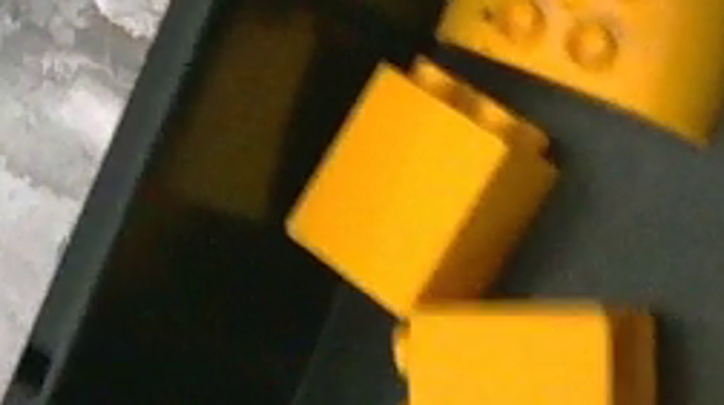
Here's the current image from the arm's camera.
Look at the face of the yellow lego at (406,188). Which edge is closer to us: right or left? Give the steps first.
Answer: Normal (right, down, forward): (-0.45, -0.11, -0.89)
Result: Right.
